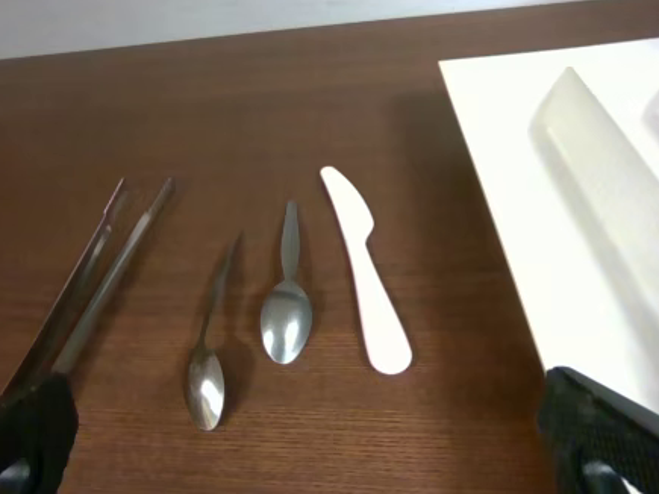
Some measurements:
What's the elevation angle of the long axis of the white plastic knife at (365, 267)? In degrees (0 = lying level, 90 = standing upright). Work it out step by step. Ends: upper (338, 163); lower (393, 374)
Axis, lower to upper (right, down, forward): [-0.14, -0.71, 0.68]
Up: [-0.10, -0.69, -0.72]
Result: 1°.
